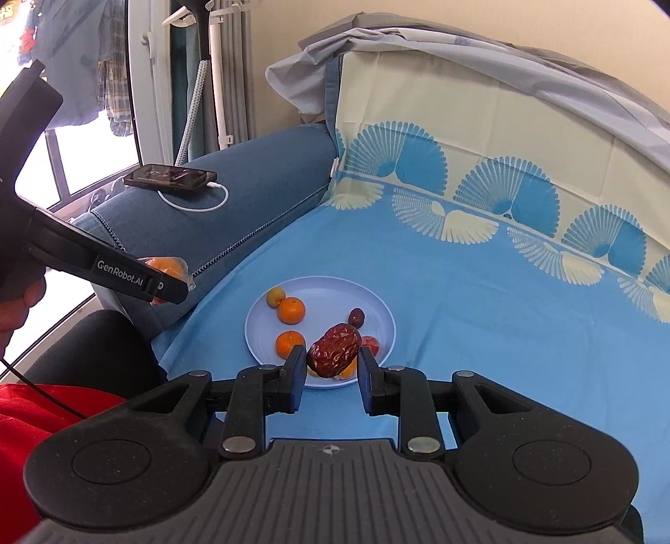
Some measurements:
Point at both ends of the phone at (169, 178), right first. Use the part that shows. (216, 182) and (123, 176)
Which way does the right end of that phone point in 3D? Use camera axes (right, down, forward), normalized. (0.98, 0.17, 0.03)
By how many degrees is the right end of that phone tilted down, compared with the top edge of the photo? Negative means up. 4
